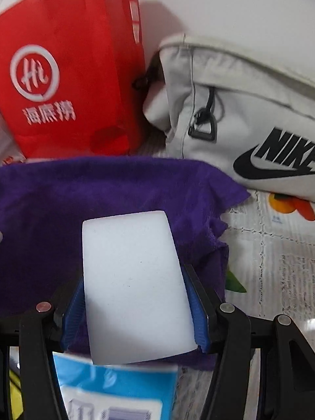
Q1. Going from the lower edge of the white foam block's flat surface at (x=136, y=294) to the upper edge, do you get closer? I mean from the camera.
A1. no

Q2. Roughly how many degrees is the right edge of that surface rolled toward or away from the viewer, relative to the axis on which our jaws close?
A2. toward by 4°

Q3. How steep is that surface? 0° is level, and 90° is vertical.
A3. 5°

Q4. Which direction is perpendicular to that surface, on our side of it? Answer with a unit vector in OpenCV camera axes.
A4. x=0.03, y=-0.54, z=-0.84

